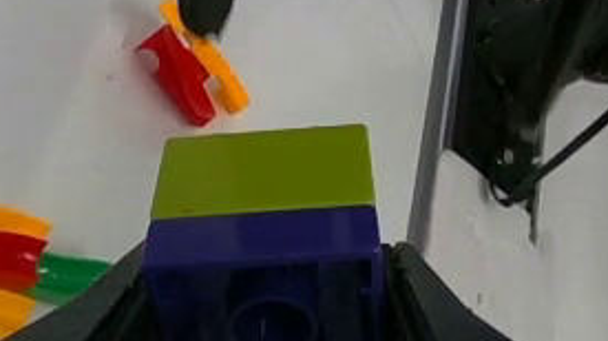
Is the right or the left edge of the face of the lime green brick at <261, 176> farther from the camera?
The left edge.
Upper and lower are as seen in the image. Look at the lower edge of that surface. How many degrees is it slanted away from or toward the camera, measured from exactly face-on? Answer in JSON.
{"direction": "toward", "degrees": 51}
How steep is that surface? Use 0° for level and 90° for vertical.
51 deg.
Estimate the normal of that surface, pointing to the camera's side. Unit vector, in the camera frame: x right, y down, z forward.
[-0.07, -0.78, -0.62]
